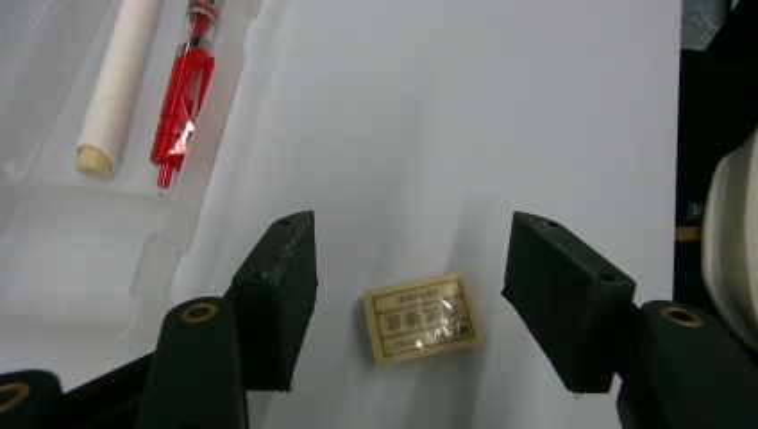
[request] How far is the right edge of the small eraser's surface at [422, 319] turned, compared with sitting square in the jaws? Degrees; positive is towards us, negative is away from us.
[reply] 1
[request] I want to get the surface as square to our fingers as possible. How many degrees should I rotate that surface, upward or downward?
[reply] Turn it 32° down
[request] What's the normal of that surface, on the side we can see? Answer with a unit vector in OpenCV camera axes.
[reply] [-0.01, -0.25, -0.97]
